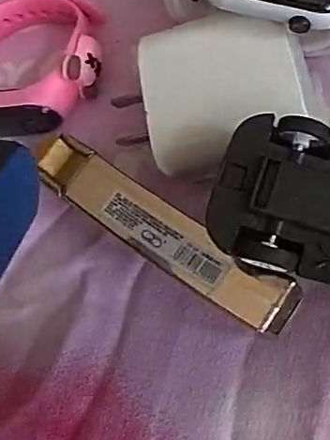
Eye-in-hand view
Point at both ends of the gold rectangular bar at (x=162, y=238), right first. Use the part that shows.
(x=287, y=323) and (x=44, y=143)
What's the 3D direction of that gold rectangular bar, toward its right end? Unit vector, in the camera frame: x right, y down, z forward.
x=0.72, y=0.54, z=-0.43
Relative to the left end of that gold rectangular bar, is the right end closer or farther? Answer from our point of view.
closer
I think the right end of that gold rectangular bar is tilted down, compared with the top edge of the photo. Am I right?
yes
